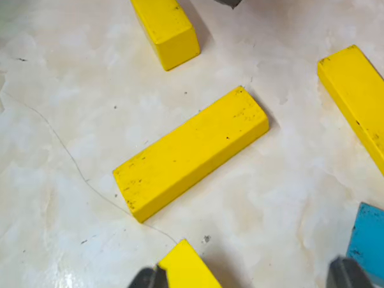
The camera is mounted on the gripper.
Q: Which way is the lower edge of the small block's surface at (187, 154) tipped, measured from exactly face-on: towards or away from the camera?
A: Towards the camera
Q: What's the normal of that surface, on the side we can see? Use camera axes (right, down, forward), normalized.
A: [-0.20, -0.47, -0.86]
